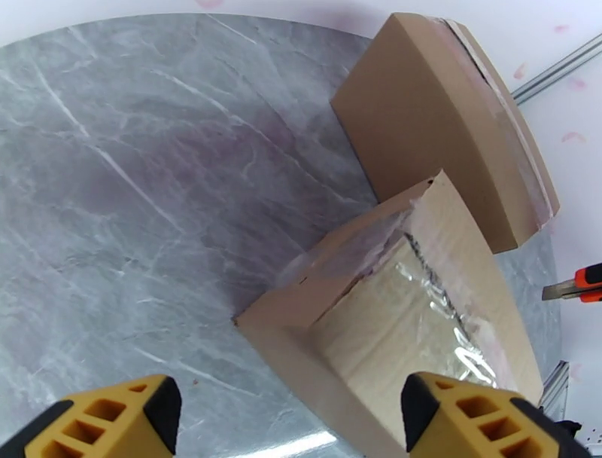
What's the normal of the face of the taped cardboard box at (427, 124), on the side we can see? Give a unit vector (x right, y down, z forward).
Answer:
x=-0.86, y=0.35, z=-0.36
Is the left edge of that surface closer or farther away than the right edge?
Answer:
farther away
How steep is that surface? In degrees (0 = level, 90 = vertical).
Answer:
85°
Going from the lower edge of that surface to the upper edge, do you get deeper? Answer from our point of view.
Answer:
no
